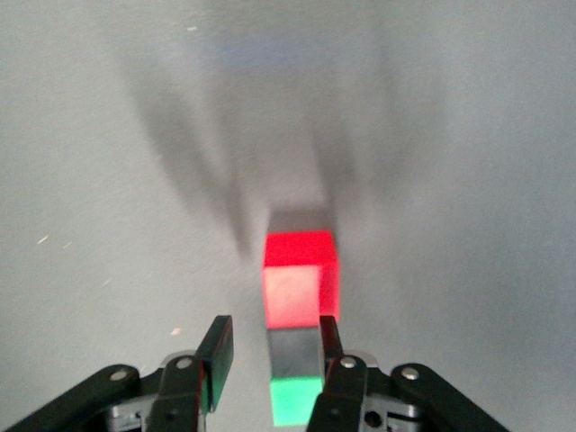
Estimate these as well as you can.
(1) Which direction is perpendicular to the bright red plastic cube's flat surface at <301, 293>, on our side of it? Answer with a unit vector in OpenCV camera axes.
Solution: x=0.06, y=0.41, z=-0.91
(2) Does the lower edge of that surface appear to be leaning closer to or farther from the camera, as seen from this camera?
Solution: farther
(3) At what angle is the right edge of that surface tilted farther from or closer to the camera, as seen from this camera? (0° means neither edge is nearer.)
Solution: farther by 7°
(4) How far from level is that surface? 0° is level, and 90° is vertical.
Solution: 3°
